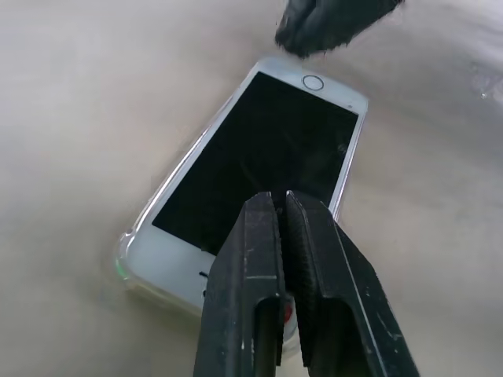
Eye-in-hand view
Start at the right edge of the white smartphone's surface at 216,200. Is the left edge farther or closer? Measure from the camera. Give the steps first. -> Normal (right, down, forward): (0.21, -0.58, -0.78)
Result: closer
